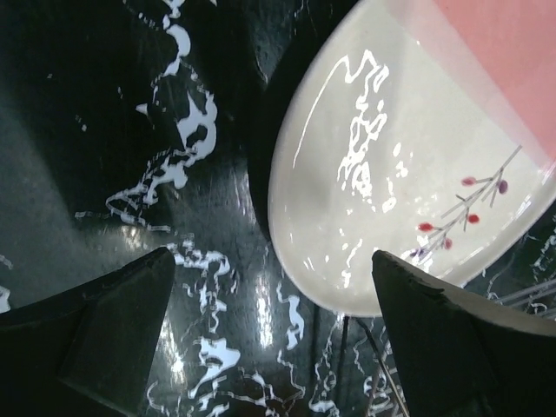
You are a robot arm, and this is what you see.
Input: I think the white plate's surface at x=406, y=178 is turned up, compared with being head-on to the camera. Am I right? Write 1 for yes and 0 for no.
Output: 0
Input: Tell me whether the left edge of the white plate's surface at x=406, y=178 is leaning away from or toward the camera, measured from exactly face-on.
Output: Toward the camera.
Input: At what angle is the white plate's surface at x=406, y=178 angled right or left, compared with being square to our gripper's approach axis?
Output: 20° right.
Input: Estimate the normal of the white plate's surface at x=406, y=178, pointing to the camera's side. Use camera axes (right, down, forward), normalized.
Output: [0.33, 0.50, -0.80]
